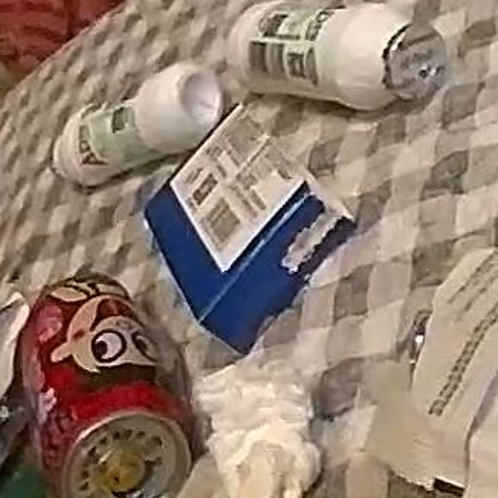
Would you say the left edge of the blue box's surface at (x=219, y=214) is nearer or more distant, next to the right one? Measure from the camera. More distant.
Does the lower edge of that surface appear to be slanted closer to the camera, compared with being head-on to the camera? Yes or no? Yes.
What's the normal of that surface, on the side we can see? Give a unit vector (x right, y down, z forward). [-0.67, -0.52, -0.53]
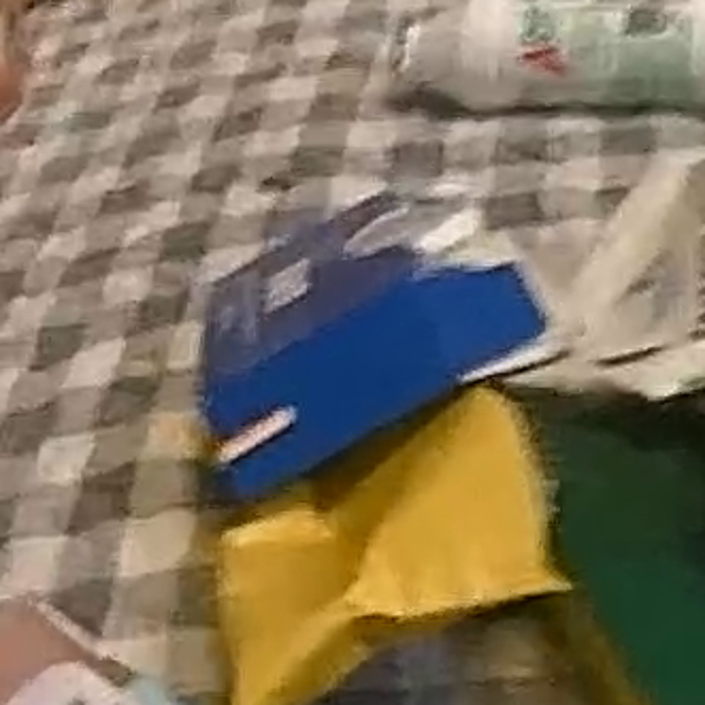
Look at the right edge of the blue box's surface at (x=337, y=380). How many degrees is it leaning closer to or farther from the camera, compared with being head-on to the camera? 23 degrees closer to the camera.
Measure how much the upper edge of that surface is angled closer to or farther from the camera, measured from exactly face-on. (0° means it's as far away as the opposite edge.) 29 degrees farther from the camera.
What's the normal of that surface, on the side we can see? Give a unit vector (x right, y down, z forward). [-0.33, -0.48, -0.81]
